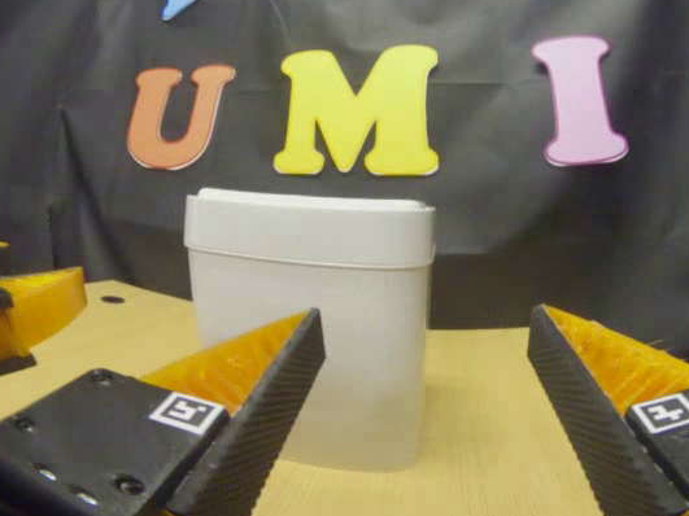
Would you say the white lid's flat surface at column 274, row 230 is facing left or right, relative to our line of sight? Left.
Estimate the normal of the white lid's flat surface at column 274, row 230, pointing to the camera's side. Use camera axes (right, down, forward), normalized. [-0.14, 0.15, -0.98]
